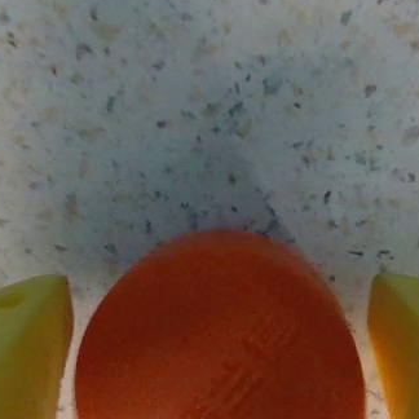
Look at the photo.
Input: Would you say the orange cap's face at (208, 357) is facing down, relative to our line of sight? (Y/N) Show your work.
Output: Normal (right, down, forward): x=-0.09, y=0.10, z=-0.99
Result: Y
